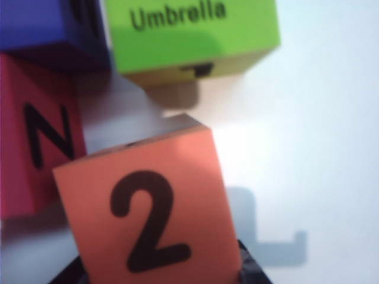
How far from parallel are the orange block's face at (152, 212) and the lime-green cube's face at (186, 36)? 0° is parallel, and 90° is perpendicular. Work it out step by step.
Normal (right, down, forward): [0.02, 0.11, -0.99]
Other normal: [0.04, 0.10, -0.99]
Result: 1°
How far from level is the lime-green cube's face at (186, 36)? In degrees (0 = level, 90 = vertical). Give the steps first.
Normal (right, down, forward): [0.04, 0.10, -0.99]
Up: [0.02, 0.10, -1.00]
Result: 1°
